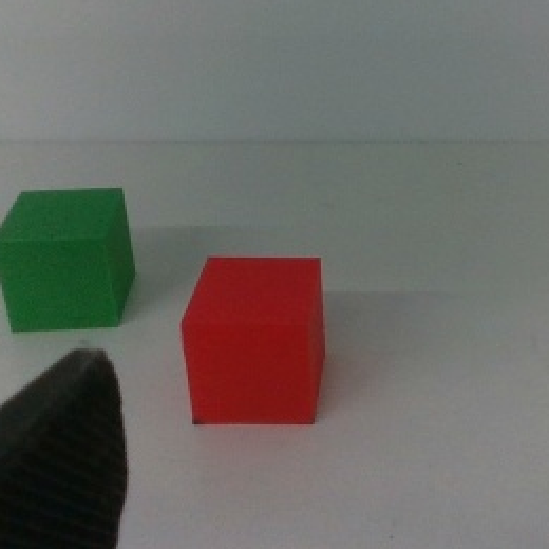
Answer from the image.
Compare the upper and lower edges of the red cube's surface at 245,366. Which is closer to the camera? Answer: Upper
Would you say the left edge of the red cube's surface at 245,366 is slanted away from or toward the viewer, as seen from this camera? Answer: Away
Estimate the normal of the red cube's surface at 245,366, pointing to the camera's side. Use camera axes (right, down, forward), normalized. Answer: [-0.12, 0.55, -0.83]
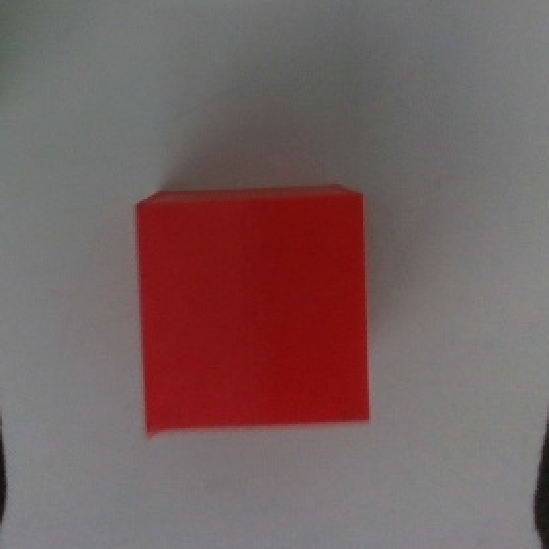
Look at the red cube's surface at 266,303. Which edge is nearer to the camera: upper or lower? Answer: Upper
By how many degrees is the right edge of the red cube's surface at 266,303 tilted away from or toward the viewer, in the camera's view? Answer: 2° away
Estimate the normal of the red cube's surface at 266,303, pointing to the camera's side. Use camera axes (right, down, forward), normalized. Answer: [0.04, 0.17, -0.99]
